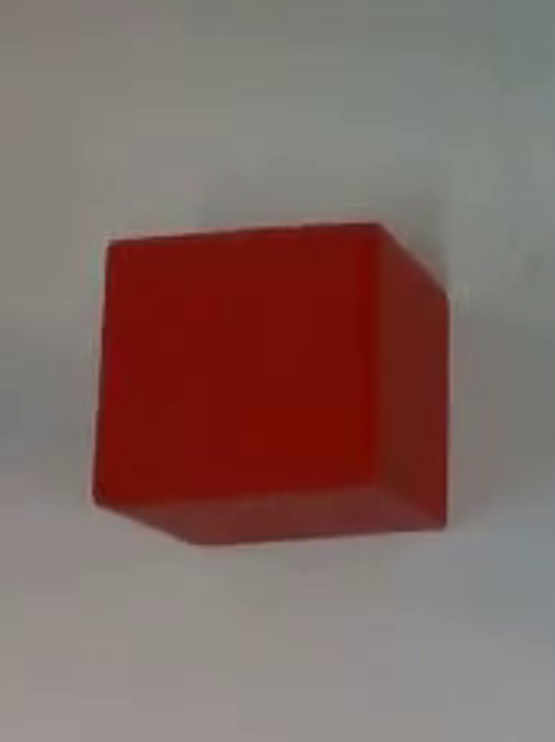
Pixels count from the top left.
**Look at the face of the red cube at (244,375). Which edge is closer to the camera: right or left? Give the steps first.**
Normal (right, down, forward): (-0.30, -0.28, -0.91)
Result: Right

